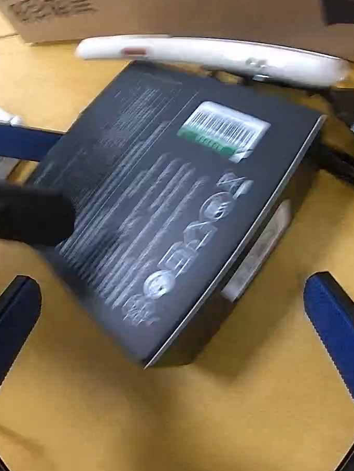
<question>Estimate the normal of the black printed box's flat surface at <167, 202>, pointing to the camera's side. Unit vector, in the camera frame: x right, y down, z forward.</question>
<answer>(-0.36, -0.34, -0.87)</answer>
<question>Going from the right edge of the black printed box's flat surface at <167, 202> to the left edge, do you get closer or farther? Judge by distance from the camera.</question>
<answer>farther</answer>
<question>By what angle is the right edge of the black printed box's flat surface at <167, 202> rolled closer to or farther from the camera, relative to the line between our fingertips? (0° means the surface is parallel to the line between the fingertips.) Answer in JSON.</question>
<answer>{"direction": "closer", "degrees": 22}</answer>
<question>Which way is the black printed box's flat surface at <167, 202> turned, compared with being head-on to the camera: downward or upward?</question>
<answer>up</answer>
